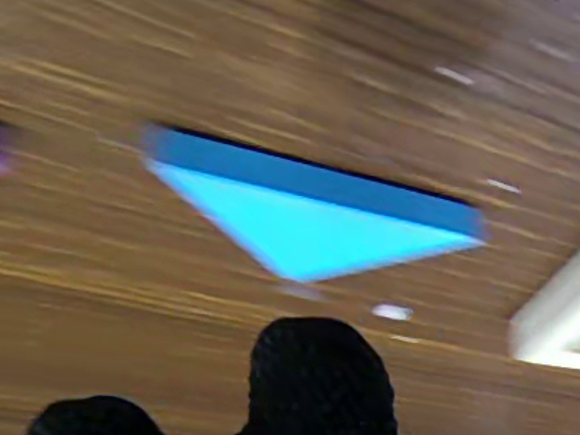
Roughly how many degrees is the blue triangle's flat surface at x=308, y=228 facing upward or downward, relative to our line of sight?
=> 56 deg downward
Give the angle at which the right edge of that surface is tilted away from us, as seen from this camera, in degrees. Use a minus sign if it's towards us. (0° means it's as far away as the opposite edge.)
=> -2
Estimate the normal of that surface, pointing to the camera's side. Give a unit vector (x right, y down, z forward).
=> x=-0.03, y=0.83, z=-0.56
